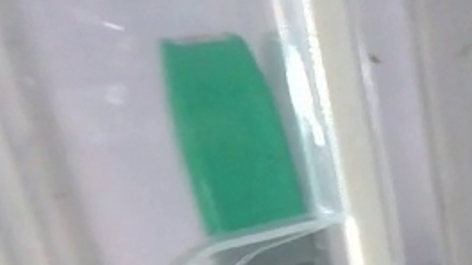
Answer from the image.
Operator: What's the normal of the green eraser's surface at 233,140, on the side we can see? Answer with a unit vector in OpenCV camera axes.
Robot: (-0.49, -0.03, -0.87)
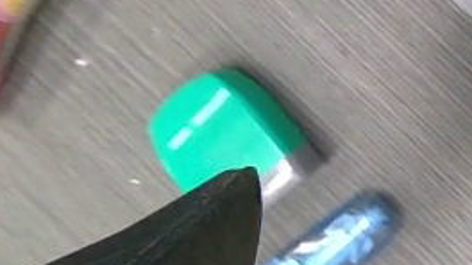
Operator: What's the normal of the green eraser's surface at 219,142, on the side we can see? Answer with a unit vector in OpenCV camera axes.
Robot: (-0.38, 0.17, -0.91)
